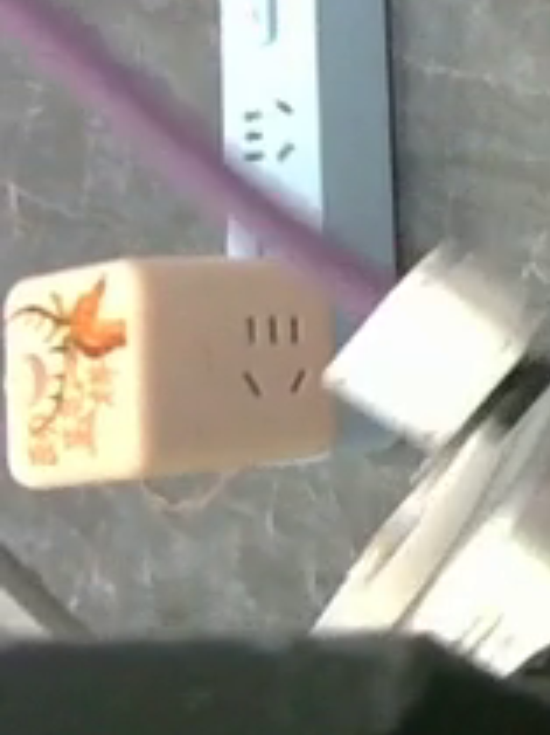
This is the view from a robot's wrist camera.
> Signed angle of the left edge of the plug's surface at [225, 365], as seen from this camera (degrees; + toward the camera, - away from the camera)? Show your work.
Normal (right, down, forward): [0.54, -0.03, -0.84]
Result: 31
